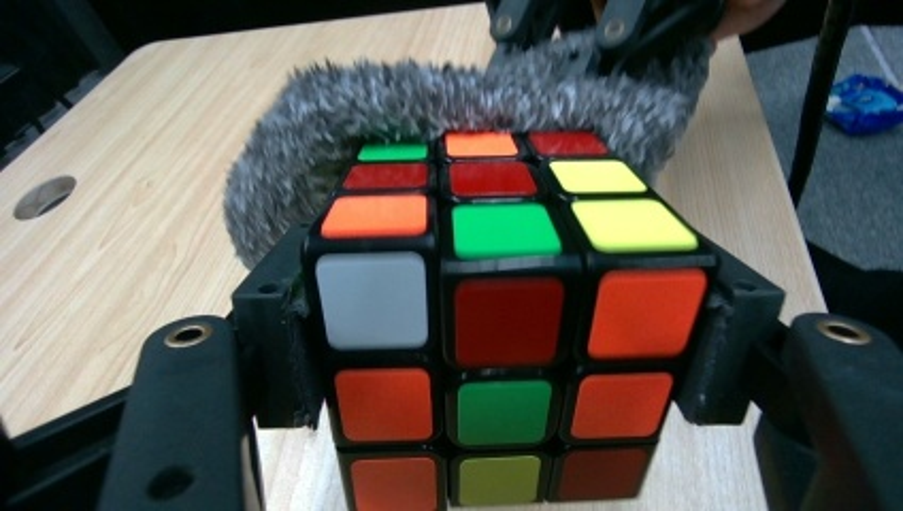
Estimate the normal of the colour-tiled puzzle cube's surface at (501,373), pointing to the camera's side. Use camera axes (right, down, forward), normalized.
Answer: [0.02, 0.47, -0.88]
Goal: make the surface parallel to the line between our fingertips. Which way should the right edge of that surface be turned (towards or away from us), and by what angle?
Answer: turn it towards us by 1 degree
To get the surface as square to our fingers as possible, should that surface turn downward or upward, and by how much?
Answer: turn it up by 10 degrees
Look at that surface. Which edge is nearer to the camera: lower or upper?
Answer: upper
